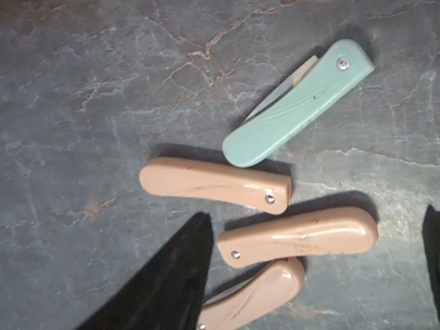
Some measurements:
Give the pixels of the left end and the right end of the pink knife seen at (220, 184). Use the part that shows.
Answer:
(140, 169) and (291, 196)
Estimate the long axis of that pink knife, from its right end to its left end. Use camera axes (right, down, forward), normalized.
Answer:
x=-0.88, y=-0.17, z=0.44
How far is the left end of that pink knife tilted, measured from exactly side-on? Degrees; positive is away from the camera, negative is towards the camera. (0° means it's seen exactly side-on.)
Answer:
27
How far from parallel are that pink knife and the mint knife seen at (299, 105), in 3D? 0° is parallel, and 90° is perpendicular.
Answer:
43 degrees
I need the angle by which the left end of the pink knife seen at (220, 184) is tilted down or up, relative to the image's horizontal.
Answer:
10 degrees up
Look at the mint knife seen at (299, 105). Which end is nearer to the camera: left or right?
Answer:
The right end
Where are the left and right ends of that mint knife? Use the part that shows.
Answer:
(230, 164) and (363, 50)
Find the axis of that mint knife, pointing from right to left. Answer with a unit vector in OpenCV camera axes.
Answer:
x=-0.59, y=0.47, z=0.65
